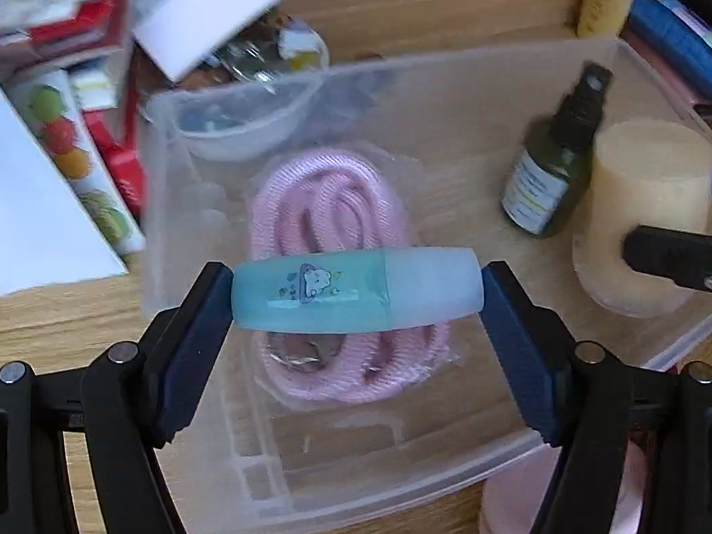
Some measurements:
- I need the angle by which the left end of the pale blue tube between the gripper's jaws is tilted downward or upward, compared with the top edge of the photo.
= down by 3 deg
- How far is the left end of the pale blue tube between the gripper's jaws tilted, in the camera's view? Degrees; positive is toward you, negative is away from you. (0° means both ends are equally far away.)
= 3
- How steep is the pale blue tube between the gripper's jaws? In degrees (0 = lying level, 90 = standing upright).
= 1 deg
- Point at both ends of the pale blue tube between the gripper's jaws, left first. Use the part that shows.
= column 231, row 295 and column 482, row 281
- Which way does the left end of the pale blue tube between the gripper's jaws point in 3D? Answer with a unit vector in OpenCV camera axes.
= (-1.00, 0.05, -0.05)
